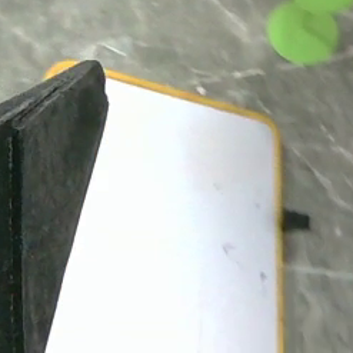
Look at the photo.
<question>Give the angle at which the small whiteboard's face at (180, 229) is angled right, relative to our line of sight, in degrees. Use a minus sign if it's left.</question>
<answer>33</answer>
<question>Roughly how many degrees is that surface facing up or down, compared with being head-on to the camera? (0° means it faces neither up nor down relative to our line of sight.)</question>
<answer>Up by 7°.</answer>
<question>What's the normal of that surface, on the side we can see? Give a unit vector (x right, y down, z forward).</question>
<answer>(0.54, -0.17, -0.82)</answer>
